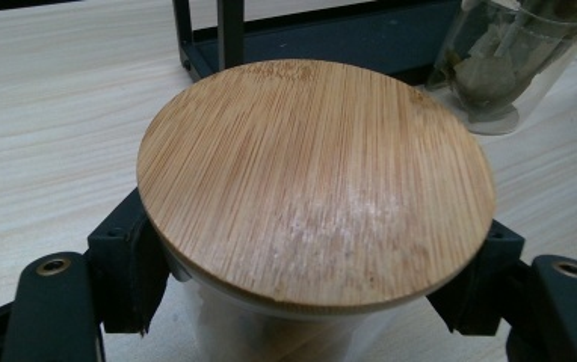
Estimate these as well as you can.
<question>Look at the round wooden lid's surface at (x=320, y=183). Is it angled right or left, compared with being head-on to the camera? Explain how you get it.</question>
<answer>Normal (right, down, forward): (0.07, -0.66, -0.75)
Result: right</answer>
